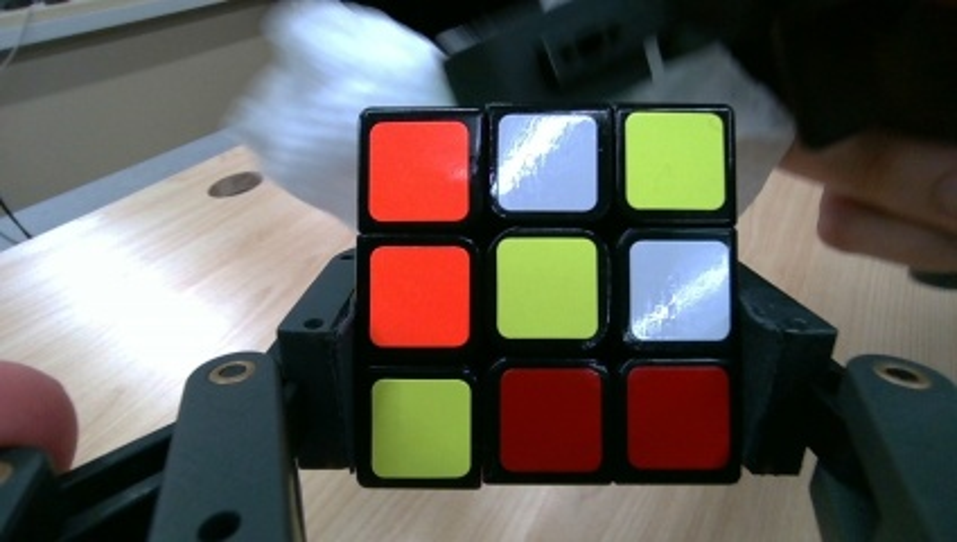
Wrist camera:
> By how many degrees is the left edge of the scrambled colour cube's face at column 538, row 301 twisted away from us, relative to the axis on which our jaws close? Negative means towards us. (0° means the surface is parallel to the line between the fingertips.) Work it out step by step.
Normal (right, down, forward): x=-0.03, y=-0.01, z=-1.00
Line between the fingertips: x=1.00, y=0.00, z=0.00
Result: 2
